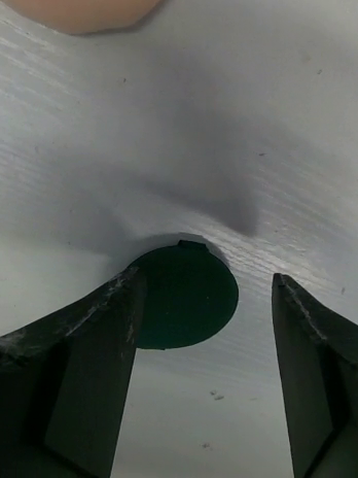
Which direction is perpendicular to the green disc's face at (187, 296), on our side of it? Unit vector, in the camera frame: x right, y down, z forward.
[0.09, 0.44, -0.89]
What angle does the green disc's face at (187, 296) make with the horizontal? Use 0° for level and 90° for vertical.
3 degrees
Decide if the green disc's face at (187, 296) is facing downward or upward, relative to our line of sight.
Downward
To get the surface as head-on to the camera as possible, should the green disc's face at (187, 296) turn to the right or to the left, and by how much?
Turn it to the left by 8 degrees
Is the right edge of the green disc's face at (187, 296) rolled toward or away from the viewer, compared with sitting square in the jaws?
Away from the viewer
